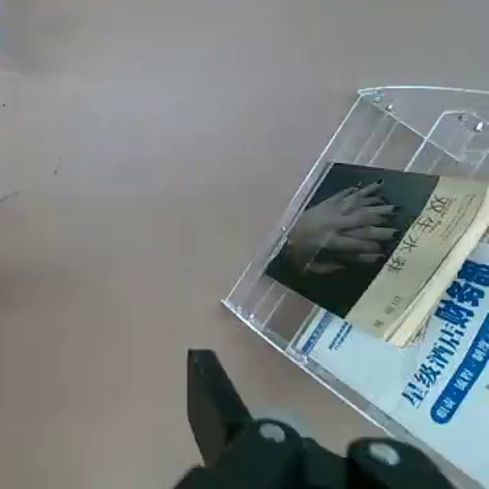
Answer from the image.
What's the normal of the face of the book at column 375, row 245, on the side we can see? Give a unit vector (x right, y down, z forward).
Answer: (-0.72, -0.49, -0.49)
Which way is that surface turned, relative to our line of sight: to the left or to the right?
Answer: left
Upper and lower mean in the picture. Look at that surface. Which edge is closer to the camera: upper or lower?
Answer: the lower edge
